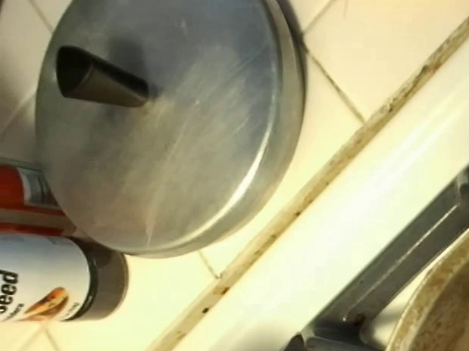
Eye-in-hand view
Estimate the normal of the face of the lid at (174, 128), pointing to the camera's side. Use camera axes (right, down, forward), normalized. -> (-0.65, -0.13, -0.75)
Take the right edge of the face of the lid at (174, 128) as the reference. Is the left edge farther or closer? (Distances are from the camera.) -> farther
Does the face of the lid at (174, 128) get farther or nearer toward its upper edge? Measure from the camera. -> farther
